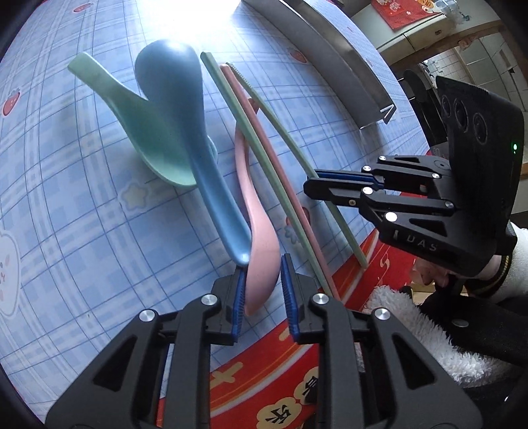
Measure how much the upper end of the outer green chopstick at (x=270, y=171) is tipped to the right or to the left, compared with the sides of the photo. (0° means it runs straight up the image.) 27° to the left
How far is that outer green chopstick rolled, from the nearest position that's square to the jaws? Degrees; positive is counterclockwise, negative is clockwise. 28
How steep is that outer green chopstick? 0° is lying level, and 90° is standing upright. 5°
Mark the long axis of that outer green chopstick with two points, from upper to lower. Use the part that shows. (x=203, y=52) and (x=330, y=296)
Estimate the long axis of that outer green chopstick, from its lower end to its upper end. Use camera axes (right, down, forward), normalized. [-0.46, -0.86, -0.23]
